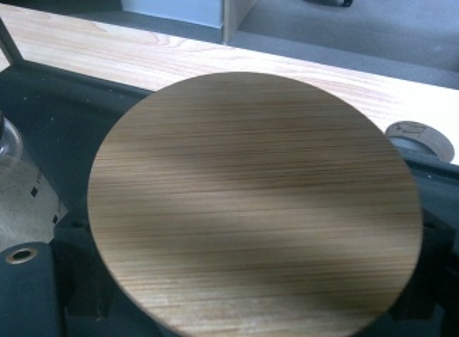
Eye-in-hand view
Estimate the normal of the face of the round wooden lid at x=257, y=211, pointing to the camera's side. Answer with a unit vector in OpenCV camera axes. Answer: [0.06, -0.54, -0.84]
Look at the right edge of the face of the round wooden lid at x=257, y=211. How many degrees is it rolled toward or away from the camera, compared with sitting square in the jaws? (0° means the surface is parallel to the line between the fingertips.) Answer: 0°.
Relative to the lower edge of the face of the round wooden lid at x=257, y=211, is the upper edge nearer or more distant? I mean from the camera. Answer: More distant.
